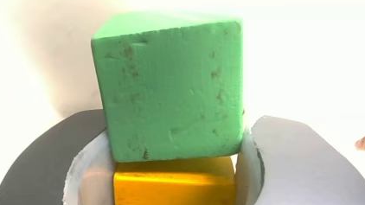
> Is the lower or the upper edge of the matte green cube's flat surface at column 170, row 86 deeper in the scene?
Lower
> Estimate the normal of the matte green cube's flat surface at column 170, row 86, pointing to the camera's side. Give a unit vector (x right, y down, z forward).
x=0.01, y=0.32, z=-0.95
